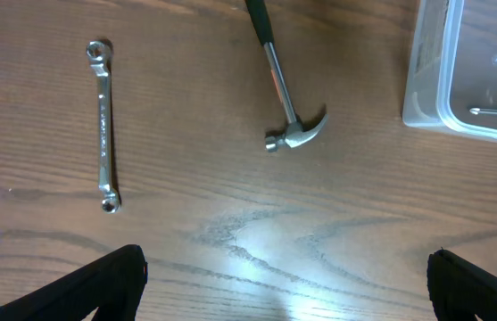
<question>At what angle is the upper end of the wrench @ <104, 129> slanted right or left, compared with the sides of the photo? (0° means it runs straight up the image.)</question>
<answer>2 deg left</answer>
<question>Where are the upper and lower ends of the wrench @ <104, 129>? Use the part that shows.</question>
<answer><101, 41> and <108, 213></answer>
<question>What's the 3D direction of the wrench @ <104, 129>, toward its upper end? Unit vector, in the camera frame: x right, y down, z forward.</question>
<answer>x=-0.05, y=-1.00, z=0.01</answer>
